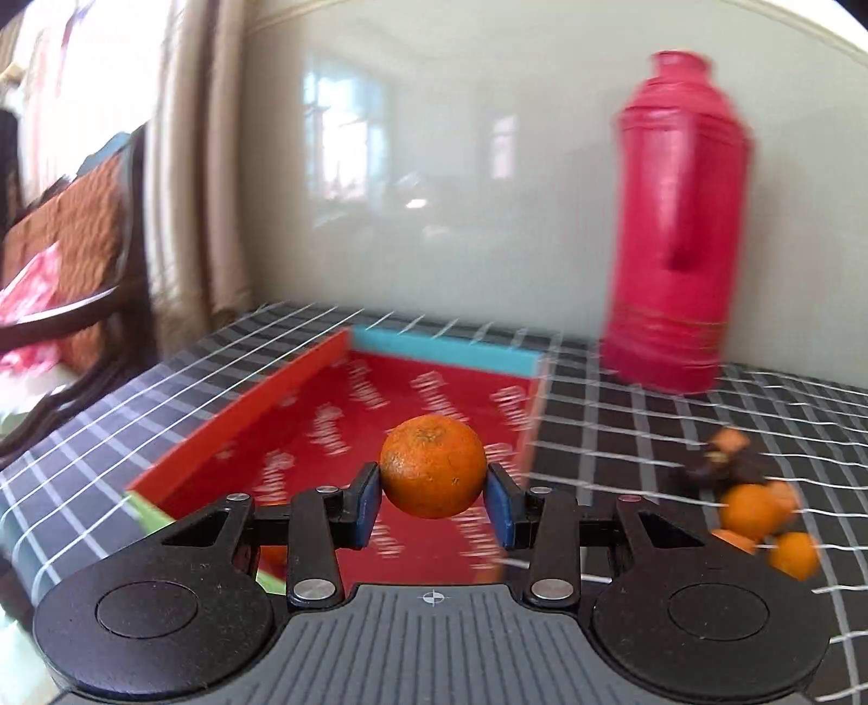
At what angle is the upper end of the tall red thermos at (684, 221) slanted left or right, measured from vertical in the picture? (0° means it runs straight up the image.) right by 5°
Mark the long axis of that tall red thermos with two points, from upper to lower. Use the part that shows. (683, 51) and (655, 391)
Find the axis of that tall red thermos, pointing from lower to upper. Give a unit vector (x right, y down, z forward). [-0.03, -0.91, -0.42]
